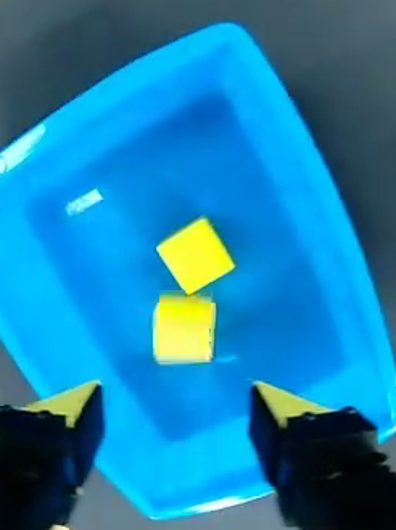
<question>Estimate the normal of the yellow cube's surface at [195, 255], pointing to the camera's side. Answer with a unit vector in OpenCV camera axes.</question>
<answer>(0.03, 0.19, -0.98)</answer>
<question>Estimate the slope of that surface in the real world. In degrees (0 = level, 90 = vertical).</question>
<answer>3 degrees</answer>
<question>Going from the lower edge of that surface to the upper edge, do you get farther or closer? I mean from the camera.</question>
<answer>closer</answer>
